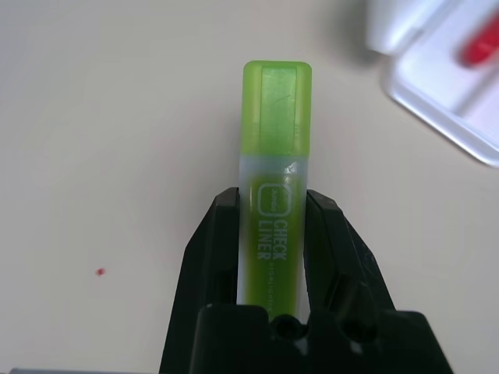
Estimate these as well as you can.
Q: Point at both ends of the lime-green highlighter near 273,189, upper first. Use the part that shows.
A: 281,61 and 266,317
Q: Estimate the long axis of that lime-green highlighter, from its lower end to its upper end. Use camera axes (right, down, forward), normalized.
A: [0.05, -1.00, -0.05]
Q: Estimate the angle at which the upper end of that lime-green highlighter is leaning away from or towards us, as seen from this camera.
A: Towards by 4 degrees
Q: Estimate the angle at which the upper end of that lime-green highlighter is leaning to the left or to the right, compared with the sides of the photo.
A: Right by 3 degrees
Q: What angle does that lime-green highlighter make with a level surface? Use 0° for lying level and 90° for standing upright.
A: 12 degrees
